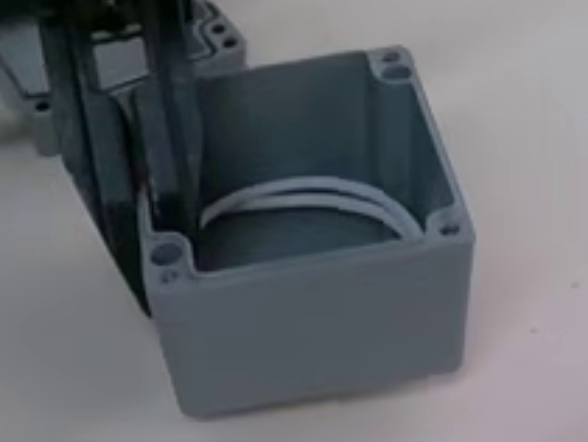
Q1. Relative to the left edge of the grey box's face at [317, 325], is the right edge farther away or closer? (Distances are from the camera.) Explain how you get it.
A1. Normal (right, down, forward): [0.20, 0.63, -0.75]
Result: farther away

